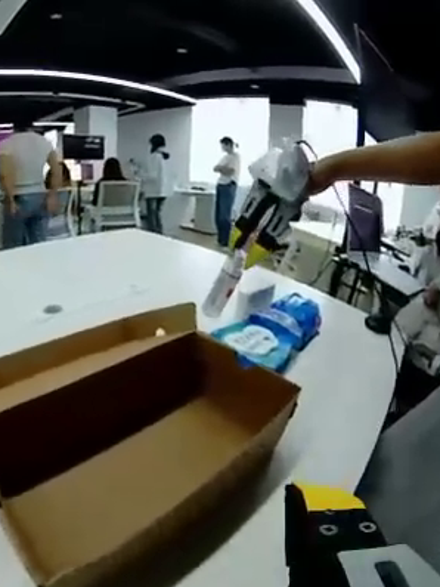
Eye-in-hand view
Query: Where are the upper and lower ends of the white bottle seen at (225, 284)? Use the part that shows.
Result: (241, 250) and (207, 317)
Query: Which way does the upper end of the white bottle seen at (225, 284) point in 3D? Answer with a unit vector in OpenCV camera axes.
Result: (0.45, -0.84, -0.30)
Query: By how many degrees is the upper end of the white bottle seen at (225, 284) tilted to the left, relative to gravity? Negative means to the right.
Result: -17
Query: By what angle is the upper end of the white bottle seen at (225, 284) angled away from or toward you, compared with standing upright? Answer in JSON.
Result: {"direction": "away", "degrees": 3}
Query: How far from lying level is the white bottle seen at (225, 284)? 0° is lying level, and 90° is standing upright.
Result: 72 deg
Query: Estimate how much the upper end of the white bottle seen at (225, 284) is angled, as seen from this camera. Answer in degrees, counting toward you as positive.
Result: 16
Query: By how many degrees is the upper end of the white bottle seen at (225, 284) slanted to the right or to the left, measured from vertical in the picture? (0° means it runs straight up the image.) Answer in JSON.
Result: {"direction": "right", "degrees": 27}
